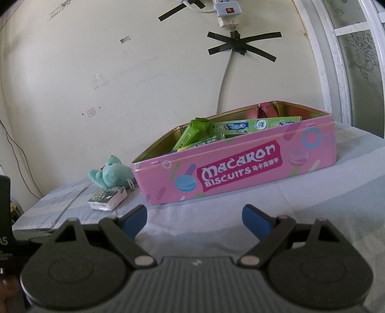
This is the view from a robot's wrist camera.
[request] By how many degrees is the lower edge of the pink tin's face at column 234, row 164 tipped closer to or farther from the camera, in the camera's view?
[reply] 22° farther
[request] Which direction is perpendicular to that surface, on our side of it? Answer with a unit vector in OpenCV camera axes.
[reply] x=-0.18, y=0.33, z=-0.93
